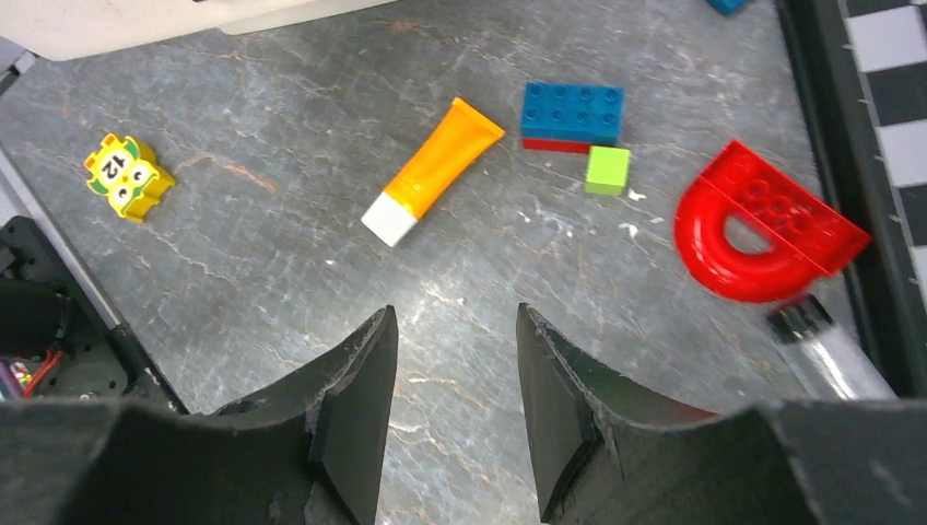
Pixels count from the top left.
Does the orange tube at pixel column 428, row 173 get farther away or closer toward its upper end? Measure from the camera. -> Farther away.
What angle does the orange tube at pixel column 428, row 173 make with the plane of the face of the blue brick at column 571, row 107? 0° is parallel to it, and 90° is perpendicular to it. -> 5°.
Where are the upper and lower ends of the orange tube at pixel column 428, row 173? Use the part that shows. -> column 482, row 110 and column 376, row 234
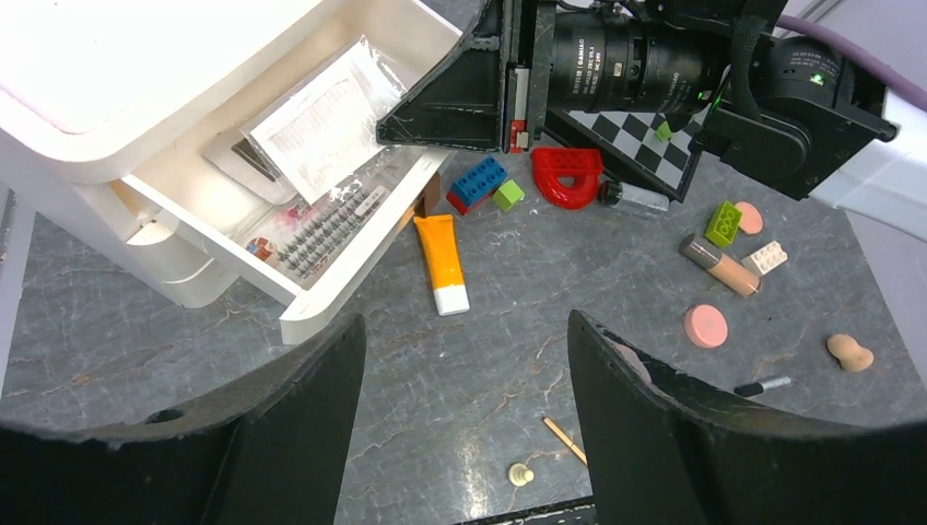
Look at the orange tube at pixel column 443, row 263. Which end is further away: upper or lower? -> The upper end.
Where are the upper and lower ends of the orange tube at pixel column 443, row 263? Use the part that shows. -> column 432, row 213 and column 454, row 313
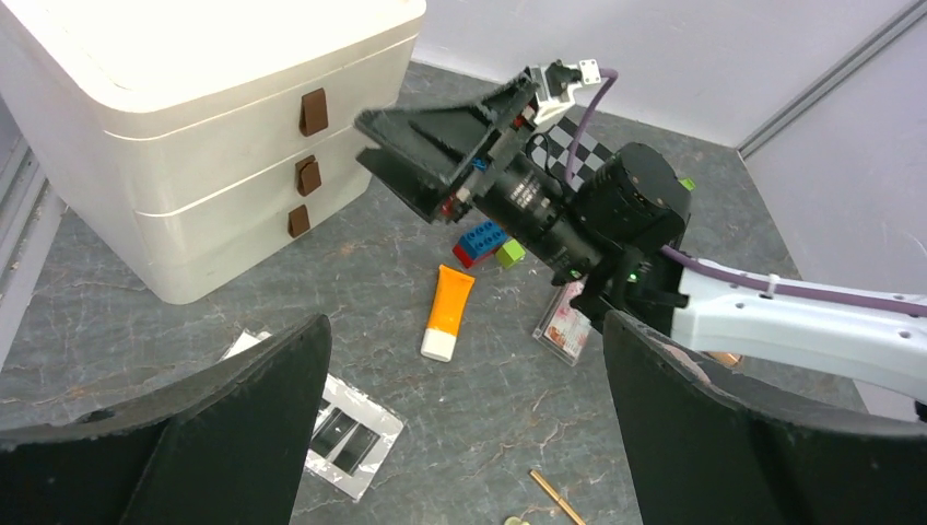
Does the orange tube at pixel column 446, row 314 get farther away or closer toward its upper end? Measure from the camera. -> Farther away.
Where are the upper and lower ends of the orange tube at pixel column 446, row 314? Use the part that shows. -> column 457, row 269 and column 434, row 359
